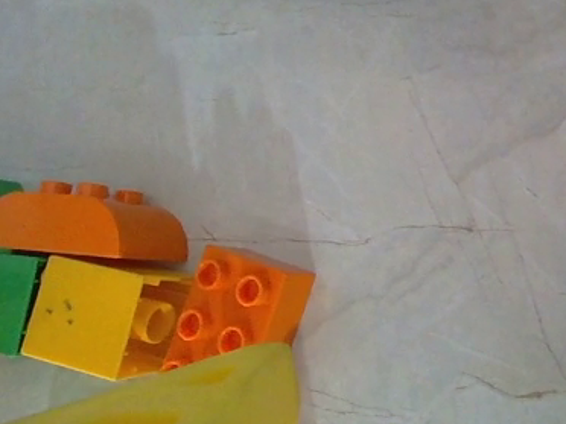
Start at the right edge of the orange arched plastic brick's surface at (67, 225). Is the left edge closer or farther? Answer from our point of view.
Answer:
Farther.
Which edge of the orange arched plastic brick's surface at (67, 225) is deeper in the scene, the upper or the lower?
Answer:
Upper.
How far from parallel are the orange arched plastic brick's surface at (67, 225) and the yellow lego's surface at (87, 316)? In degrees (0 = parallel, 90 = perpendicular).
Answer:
1°.
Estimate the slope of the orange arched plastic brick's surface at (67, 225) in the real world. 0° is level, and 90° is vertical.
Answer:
1°.
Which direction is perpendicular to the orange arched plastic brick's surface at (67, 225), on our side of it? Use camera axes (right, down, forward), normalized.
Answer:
[-0.52, -0.13, -0.85]
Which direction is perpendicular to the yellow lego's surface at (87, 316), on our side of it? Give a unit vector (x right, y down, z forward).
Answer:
[-0.53, -0.13, -0.84]
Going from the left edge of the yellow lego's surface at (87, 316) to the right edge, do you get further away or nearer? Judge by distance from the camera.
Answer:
Nearer.
